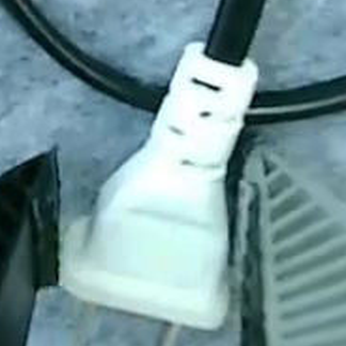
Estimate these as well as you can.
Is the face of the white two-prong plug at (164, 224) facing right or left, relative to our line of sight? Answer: left
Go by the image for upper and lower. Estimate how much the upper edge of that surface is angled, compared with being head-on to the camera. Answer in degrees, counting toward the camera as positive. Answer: 25
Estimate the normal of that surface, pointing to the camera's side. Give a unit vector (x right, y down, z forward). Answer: [-0.13, 0.36, -0.92]
